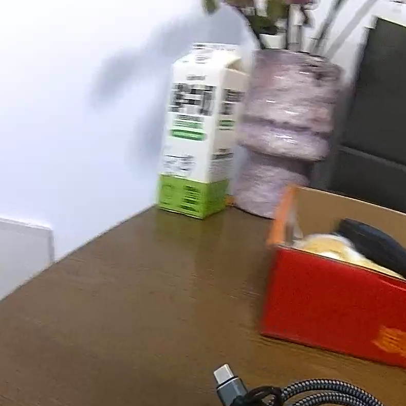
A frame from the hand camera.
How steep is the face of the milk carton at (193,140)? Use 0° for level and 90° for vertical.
90 degrees
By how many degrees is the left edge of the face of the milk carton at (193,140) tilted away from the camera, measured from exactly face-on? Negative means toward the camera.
30
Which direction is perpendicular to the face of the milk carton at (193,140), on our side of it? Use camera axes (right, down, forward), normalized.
[-0.48, 0.19, -0.86]
